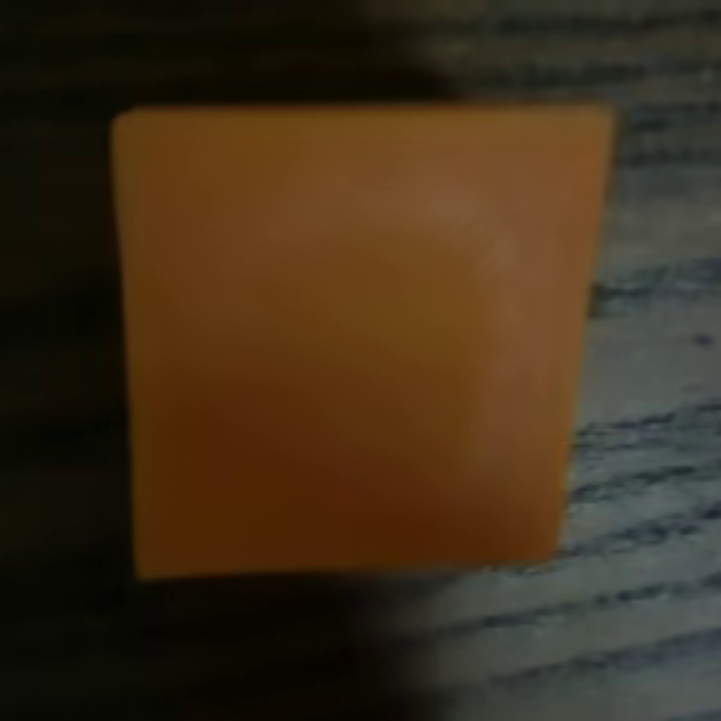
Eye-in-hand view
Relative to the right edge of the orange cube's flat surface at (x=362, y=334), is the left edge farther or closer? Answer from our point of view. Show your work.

Normal (right, down, forward): (0.18, 0.26, -0.95)
Result: Closer.

